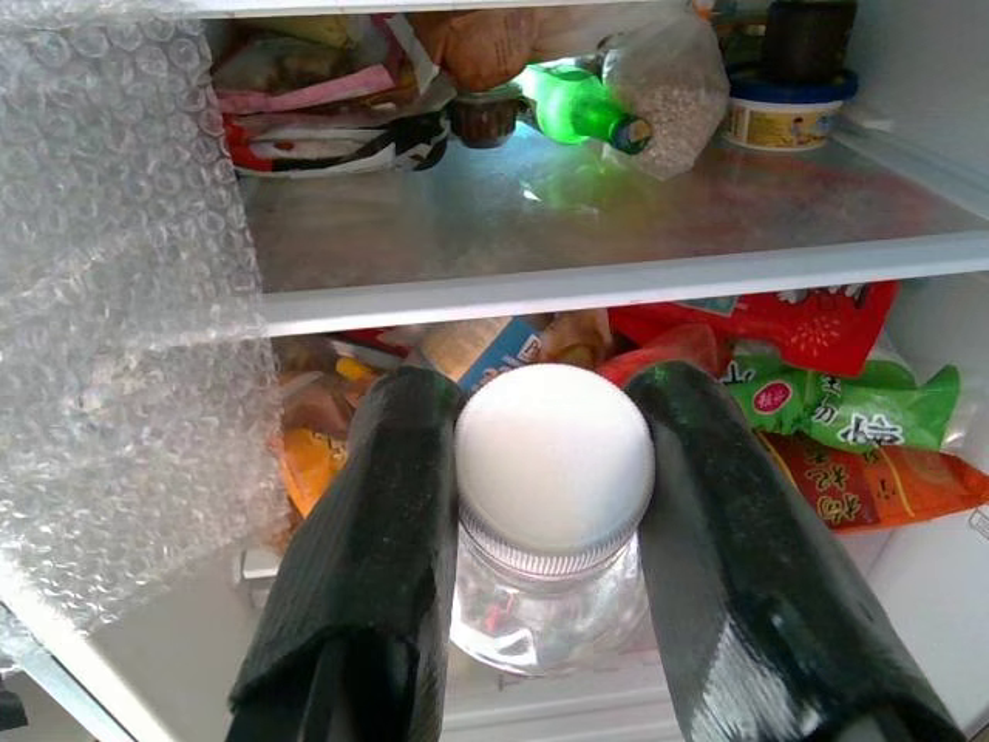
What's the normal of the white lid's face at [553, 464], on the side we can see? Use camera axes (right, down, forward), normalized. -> x=-0.02, y=-0.41, z=-0.91
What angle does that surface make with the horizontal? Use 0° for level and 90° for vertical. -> 29 deg.
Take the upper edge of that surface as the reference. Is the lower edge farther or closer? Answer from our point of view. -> Closer.
